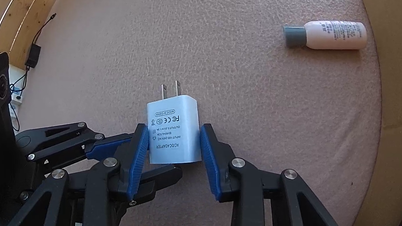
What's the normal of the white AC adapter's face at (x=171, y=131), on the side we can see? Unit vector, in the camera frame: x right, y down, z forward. (-0.35, -0.18, -0.92)
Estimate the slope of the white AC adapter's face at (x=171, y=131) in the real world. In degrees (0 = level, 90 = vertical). 3 degrees
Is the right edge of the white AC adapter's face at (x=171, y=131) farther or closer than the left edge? closer
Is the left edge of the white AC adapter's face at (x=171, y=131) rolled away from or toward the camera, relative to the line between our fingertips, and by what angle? 29 degrees away
